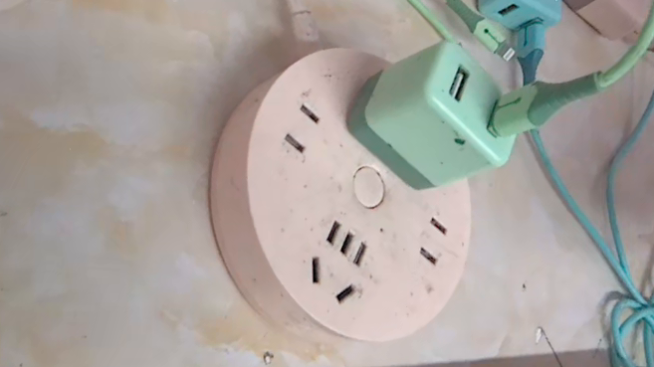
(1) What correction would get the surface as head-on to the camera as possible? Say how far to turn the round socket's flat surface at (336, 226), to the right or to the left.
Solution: turn it left by 35°
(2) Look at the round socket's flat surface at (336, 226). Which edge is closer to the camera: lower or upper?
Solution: lower
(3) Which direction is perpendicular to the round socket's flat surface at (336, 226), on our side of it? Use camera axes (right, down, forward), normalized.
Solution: x=0.55, y=-0.21, z=-0.81
